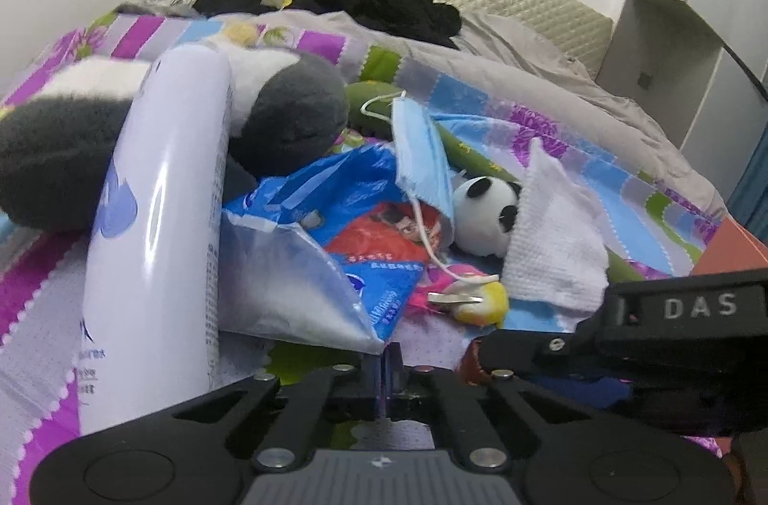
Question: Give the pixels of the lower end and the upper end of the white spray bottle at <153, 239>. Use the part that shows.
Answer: <152, 440> and <202, 45>

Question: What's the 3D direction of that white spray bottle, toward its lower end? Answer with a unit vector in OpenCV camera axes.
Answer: [0.16, 0.90, -0.40]

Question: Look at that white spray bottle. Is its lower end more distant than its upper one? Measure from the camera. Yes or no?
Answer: No

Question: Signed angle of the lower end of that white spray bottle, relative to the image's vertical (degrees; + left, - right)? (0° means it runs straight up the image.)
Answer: 7

